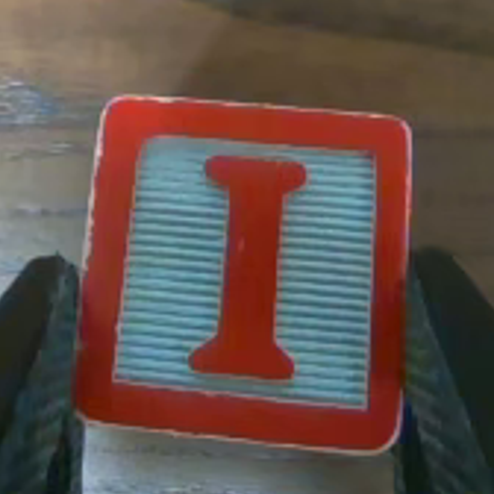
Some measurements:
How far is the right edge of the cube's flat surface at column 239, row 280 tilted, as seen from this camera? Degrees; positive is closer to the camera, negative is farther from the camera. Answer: 2
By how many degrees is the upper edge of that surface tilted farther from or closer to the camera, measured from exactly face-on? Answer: Closer to the camera by 2°.
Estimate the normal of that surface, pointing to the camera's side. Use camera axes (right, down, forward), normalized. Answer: [-0.03, 0.00, -1.00]
